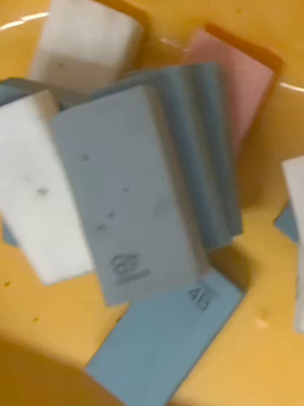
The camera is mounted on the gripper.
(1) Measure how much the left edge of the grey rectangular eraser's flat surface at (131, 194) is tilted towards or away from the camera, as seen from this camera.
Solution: away by 26°
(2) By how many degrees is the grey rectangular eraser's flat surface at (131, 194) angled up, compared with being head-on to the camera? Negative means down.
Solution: 0
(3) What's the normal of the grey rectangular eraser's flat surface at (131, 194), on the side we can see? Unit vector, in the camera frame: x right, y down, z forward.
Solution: (-0.40, 0.02, -0.91)
